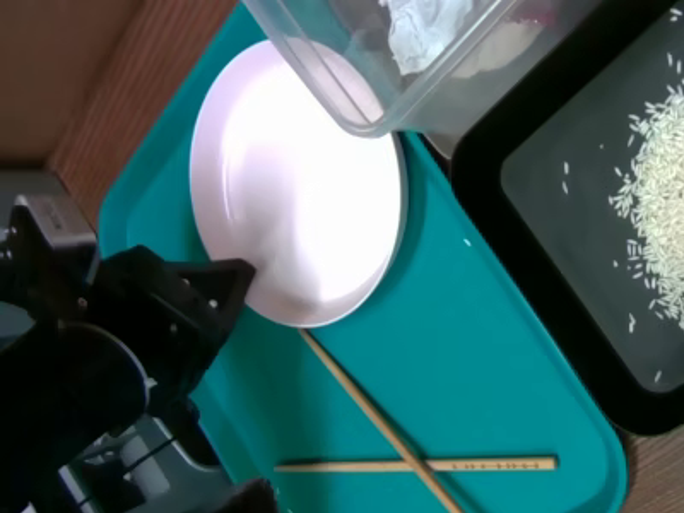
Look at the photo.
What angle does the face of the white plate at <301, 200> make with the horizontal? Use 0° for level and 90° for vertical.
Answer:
2°
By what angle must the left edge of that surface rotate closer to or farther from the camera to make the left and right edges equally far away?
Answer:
turn it 45° closer to the camera
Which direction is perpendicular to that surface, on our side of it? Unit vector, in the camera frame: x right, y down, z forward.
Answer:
[-0.66, 0.07, -0.74]
